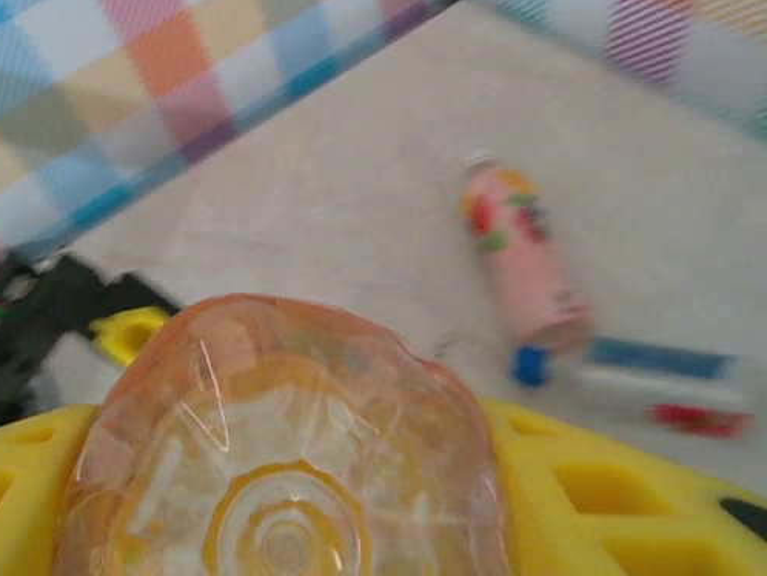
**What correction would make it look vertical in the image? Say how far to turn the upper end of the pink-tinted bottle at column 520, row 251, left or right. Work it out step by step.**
Ends: upper column 481, row 157; lower column 561, row 351
Result: Turn it right by 22 degrees.

